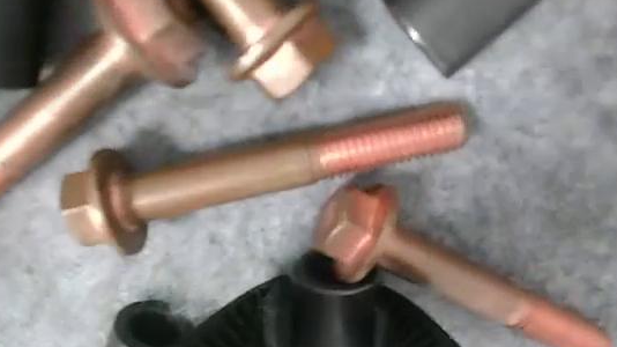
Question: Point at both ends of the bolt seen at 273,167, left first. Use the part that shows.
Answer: 64,218 and 465,120

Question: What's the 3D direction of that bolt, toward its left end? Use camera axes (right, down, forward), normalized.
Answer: (-0.97, 0.24, 0.08)

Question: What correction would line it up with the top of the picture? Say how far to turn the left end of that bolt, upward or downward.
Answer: Turn it 14° upward.

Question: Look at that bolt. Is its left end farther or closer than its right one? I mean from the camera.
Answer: Farther.

